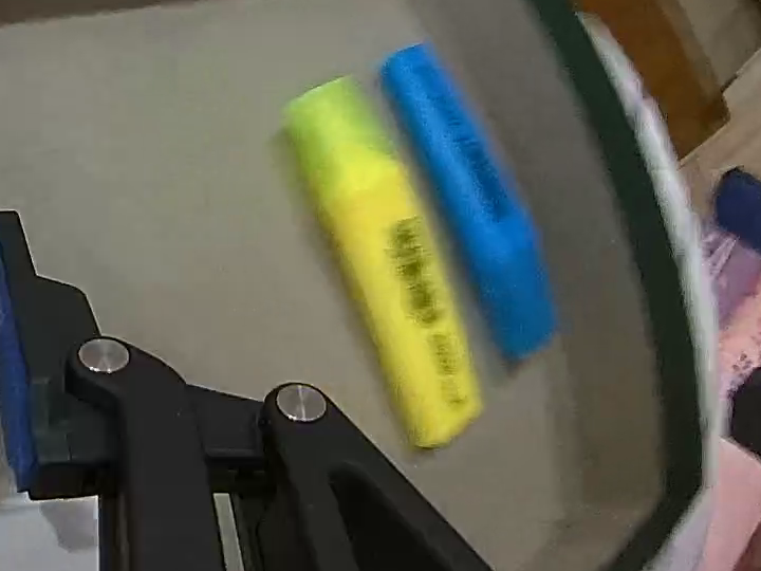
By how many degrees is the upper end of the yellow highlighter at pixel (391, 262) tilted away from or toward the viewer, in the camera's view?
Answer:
7° toward the viewer
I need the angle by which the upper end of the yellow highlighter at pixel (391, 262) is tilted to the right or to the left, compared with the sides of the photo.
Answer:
21° to the left
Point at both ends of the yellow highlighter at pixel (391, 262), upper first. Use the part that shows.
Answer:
(314, 88) and (448, 441)
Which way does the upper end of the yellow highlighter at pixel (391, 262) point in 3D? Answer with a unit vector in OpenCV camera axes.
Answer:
x=-0.41, y=-0.91, z=-0.13
